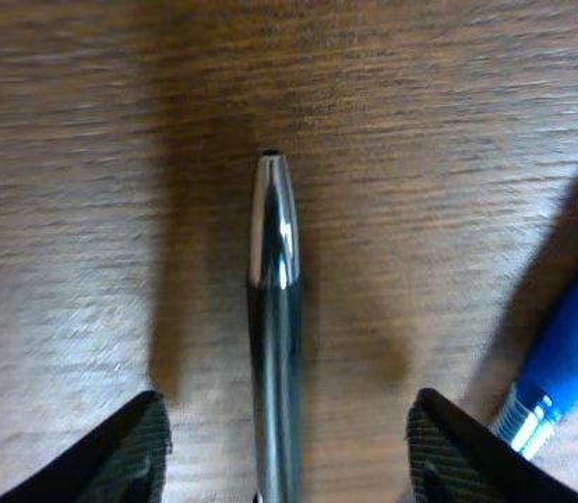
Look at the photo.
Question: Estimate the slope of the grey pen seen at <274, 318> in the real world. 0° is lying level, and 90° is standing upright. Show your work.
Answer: Ends: lower <274, 502>; upper <274, 151>
Axis, upper to lower (right, down, forward): [-0.02, 0.87, 0.49]
Up: [0.03, 0.54, -0.84]
Result: 3 deg

